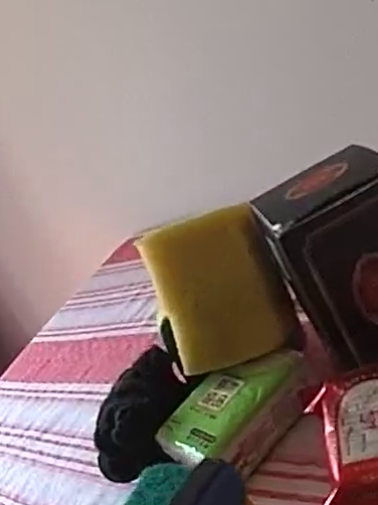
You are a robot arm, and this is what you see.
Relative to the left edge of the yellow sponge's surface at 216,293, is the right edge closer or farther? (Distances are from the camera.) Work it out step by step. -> Normal (right, down, forward): [-0.35, 0.19, -0.92]
Result: Closer.
